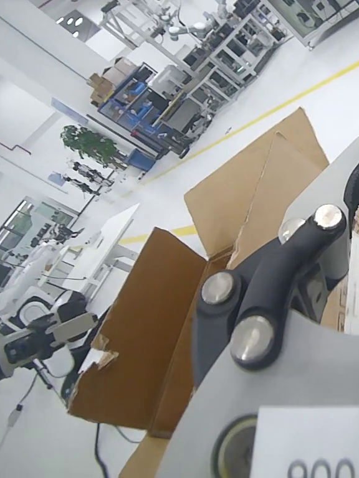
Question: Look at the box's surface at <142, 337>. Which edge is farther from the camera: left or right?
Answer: Right

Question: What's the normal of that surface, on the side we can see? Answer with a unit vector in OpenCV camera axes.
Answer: (0.71, -0.08, -0.70)

